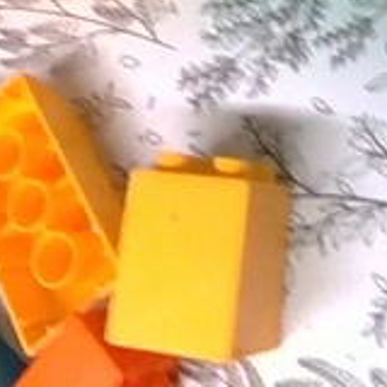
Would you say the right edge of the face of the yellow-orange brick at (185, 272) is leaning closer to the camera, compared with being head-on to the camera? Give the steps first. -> Normal (right, down, forward): [-0.40, -0.07, -0.92]
Result: yes
